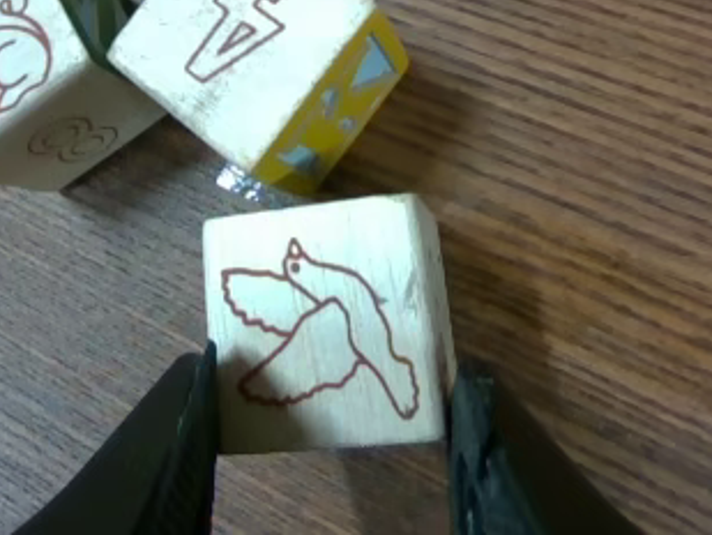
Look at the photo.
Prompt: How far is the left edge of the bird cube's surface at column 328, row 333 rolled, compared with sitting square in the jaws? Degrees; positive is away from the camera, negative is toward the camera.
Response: 15

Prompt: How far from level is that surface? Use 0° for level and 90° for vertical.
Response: 1 degree.

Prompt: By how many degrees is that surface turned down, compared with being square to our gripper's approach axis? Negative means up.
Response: -36

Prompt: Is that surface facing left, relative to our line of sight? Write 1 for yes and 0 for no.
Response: 1

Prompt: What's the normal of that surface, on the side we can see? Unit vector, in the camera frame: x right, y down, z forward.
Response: x=-0.23, y=-0.01, z=-0.97

